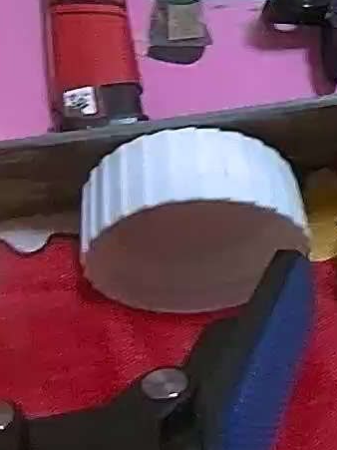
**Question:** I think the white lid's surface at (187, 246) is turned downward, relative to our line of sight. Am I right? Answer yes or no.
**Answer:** yes

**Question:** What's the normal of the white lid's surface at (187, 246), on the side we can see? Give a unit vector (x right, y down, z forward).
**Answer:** x=0.06, y=0.82, z=-0.57

